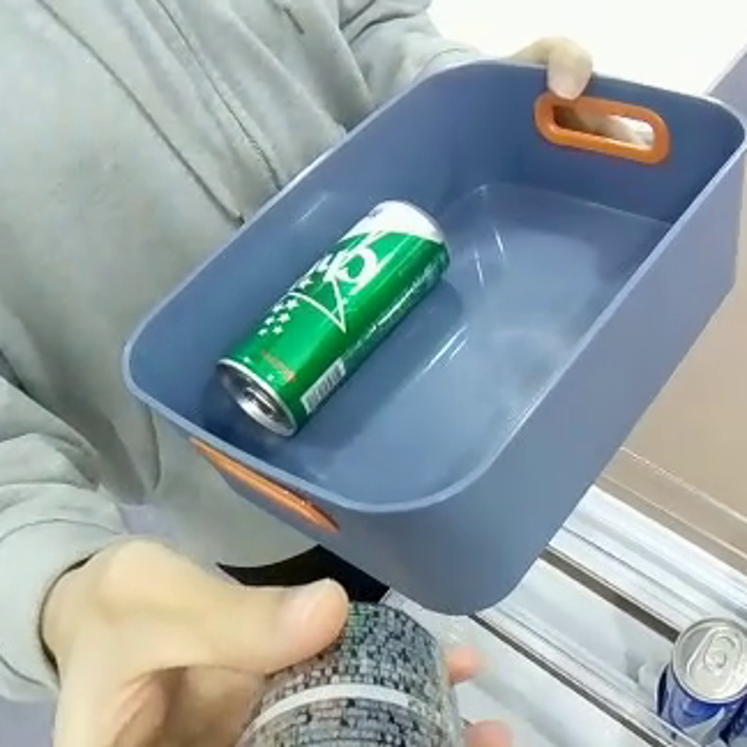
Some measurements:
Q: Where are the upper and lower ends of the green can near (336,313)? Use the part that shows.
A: (430,217) and (243,411)
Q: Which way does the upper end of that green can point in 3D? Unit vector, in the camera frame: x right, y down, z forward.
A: (0.63, -0.70, 0.34)
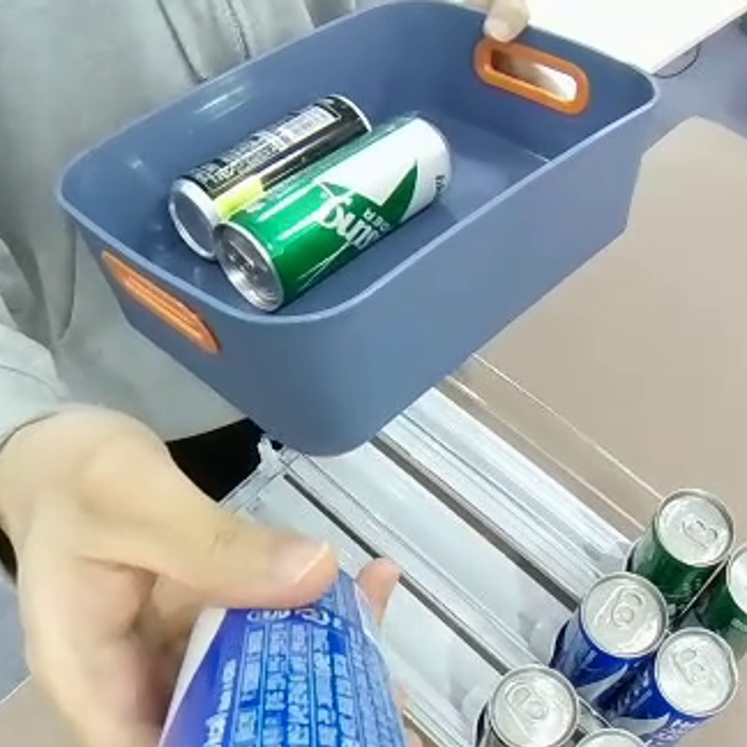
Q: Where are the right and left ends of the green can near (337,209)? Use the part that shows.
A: (442,135) and (234,286)
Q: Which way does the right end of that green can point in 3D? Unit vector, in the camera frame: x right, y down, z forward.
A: (0.68, -0.60, 0.42)
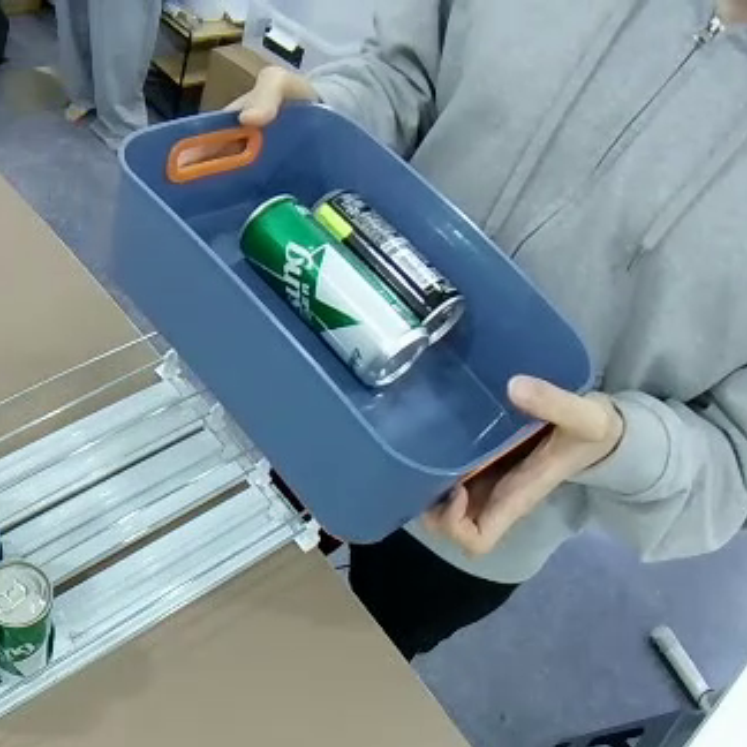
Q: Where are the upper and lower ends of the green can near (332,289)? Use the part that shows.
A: (258,207) and (403,374)
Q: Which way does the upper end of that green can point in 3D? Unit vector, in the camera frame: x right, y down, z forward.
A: (-0.61, -0.75, 0.25)
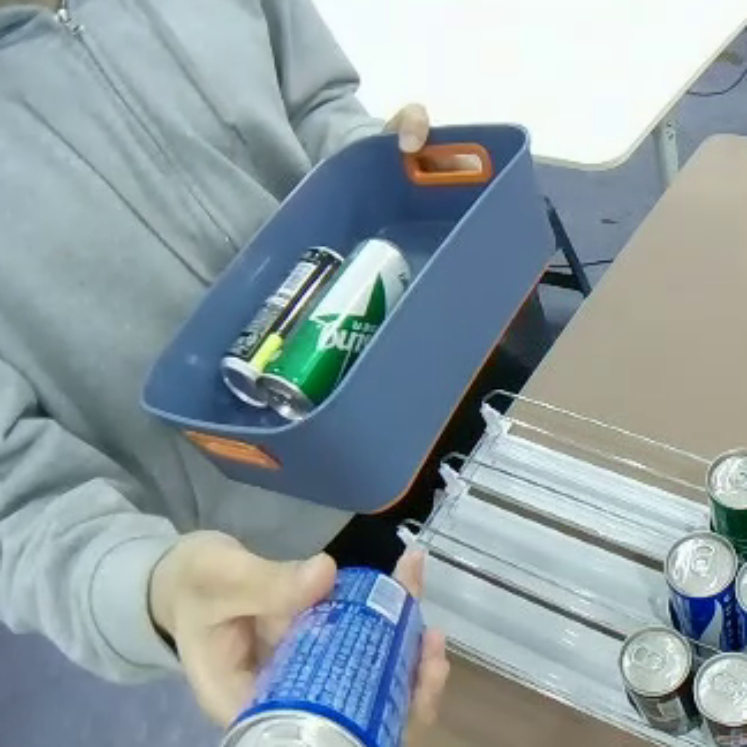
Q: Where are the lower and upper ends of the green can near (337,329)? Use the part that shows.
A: (278,411) and (399,250)
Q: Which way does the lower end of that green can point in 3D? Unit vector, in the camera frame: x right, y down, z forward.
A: (-0.55, 0.77, -0.32)
